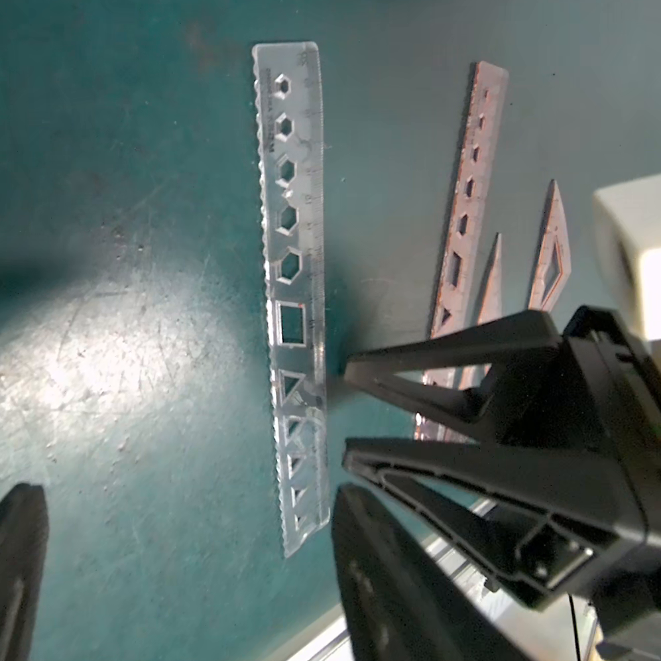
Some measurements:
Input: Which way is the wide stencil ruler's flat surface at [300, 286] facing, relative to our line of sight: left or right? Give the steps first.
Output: Normal (right, down, forward): (0.75, 0.29, -0.59)
Result: right
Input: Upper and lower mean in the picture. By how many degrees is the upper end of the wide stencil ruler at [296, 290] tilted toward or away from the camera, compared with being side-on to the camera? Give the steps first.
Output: Ends: upper [287, 40]; lower [305, 557]
Axis, lower to upper (right, down, forward): (0.01, -0.90, -0.43)
Result: 27° toward
